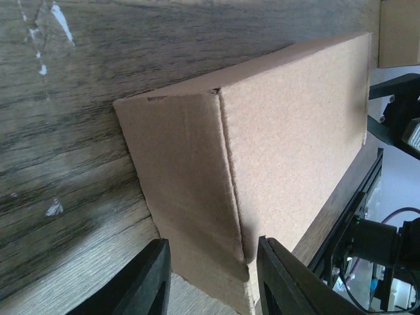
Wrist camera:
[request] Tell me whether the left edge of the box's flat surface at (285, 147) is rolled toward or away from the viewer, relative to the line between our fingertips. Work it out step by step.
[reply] Normal (right, down, forward): (0.74, 0.13, -0.66)
Line between the fingertips: (1.00, -0.01, -0.02)
Result: toward the viewer
